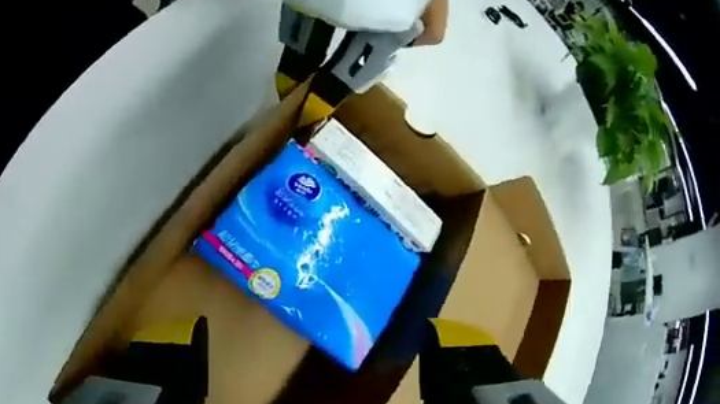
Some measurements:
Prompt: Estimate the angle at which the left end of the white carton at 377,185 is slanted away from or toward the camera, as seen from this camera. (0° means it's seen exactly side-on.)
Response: toward by 12°

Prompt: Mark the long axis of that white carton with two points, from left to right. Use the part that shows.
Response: 317,128 and 435,244

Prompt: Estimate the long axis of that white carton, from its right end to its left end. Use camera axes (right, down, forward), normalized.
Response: (-0.71, -0.68, -0.18)

